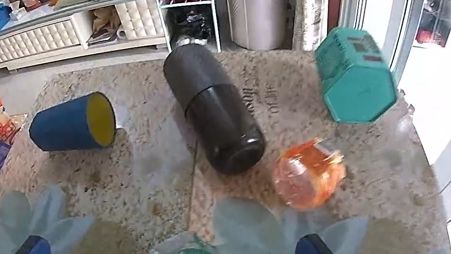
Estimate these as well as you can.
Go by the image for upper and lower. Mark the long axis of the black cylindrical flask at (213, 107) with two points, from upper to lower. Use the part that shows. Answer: (177, 45) and (247, 171)
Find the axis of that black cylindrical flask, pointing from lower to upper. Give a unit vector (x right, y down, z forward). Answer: [-0.42, -0.77, 0.49]
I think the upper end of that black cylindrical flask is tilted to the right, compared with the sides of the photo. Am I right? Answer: no
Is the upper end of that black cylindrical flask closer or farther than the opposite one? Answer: farther
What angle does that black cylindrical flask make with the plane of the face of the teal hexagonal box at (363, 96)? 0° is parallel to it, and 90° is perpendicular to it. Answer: 61 degrees
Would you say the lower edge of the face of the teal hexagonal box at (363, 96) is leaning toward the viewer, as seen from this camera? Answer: no
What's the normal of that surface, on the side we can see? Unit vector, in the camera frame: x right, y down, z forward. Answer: [-0.06, 0.76, -0.65]
